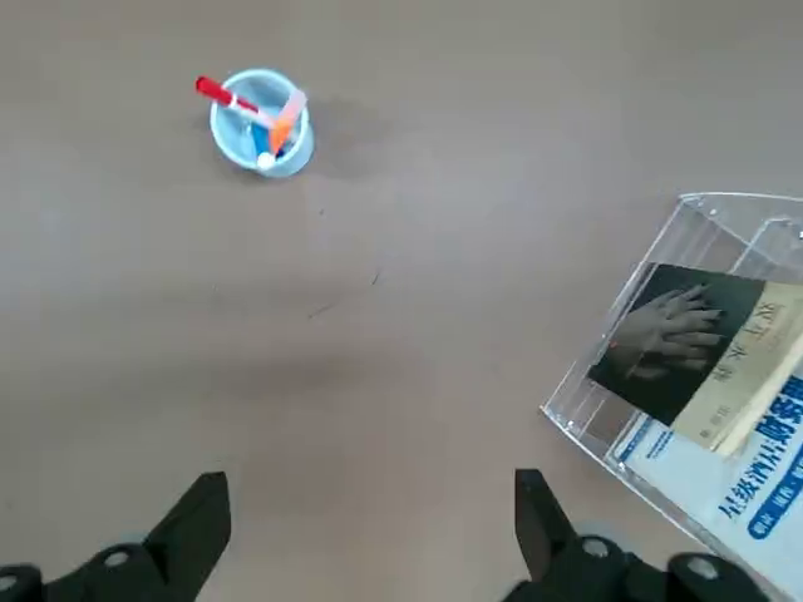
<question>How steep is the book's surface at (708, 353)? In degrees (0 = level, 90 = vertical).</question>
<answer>82°</answer>
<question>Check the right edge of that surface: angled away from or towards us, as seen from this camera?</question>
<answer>towards us</answer>
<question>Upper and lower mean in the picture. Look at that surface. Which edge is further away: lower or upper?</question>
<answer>the upper edge</answer>
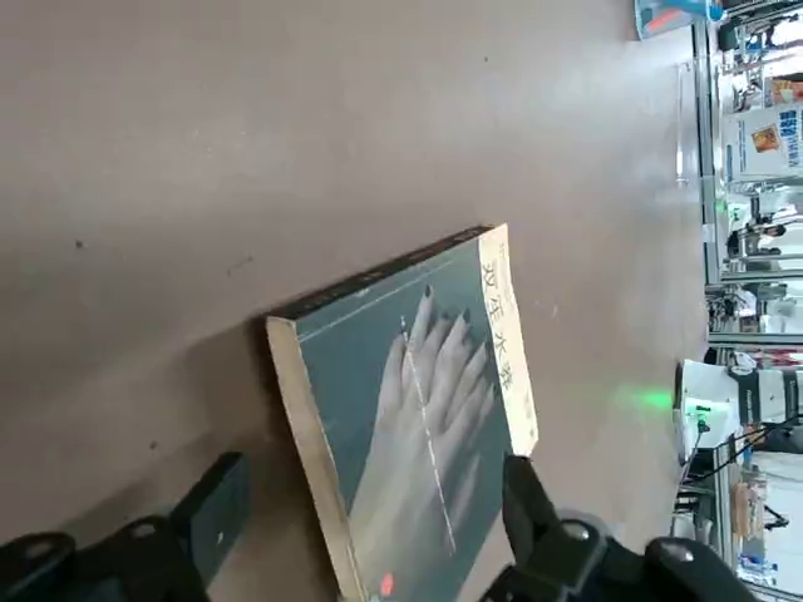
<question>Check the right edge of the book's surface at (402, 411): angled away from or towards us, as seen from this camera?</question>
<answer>away from us</answer>
